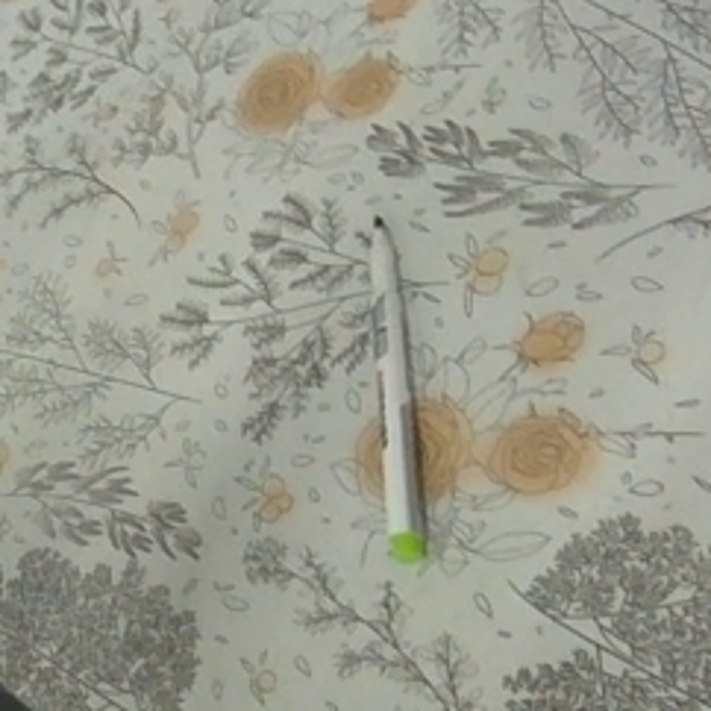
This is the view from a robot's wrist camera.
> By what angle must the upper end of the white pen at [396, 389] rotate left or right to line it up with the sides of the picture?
turn it 4° right
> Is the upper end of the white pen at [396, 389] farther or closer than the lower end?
farther
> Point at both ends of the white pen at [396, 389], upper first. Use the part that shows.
[383, 217] and [408, 562]
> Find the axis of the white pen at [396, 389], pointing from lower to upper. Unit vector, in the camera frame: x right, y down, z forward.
[-0.05, -0.84, 0.53]
